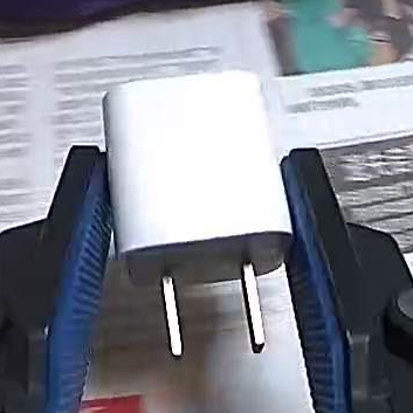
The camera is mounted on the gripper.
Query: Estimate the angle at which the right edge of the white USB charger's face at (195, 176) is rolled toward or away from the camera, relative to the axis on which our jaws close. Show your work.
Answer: Normal (right, down, forward): (0.09, -0.34, -0.94)
Line between the fingertips: (1.00, 0.00, 0.03)
Result: 3 degrees away
